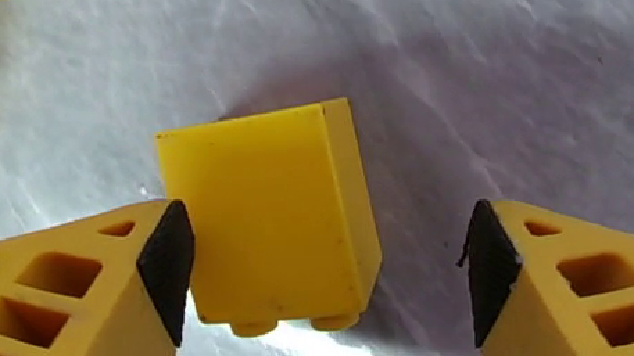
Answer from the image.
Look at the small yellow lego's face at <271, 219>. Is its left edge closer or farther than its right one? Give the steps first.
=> Normal (right, down, forward): (-0.14, 0.18, -0.97)
Result: farther
